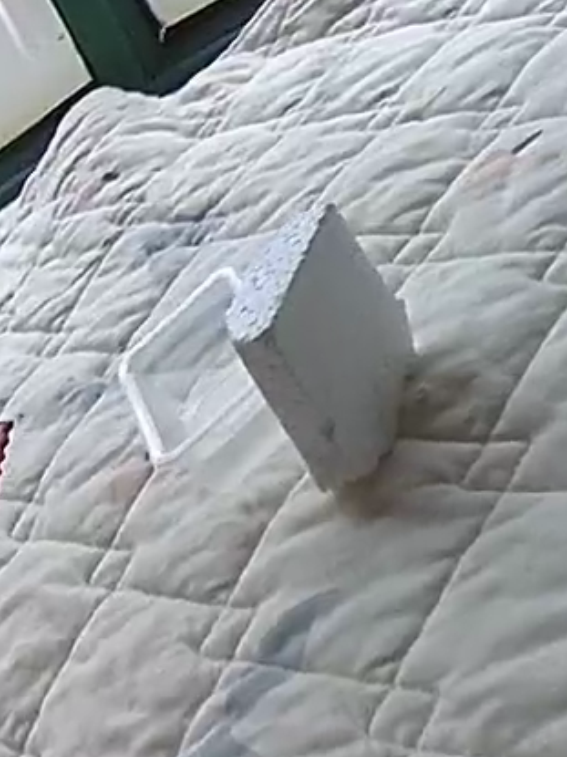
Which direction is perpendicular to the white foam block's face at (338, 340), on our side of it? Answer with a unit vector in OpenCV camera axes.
[0.77, -0.18, -0.61]
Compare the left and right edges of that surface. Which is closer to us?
The left edge.
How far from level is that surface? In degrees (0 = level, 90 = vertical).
90 degrees.
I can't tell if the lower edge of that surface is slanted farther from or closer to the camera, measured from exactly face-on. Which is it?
Closer to the camera.
